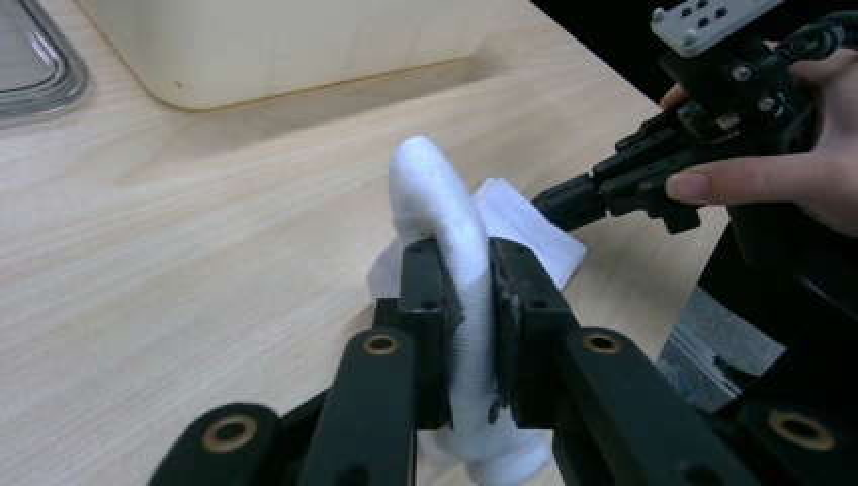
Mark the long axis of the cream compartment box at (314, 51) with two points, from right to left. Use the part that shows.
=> (494, 32) and (105, 73)
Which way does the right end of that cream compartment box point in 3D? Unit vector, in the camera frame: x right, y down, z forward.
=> (0.67, -0.37, 0.65)
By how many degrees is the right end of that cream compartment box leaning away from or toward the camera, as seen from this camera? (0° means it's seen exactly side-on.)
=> Away from the camera by 40 degrees
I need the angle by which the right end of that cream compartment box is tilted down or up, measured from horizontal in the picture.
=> Up by 6 degrees
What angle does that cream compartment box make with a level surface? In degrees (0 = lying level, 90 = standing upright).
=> 1 degree
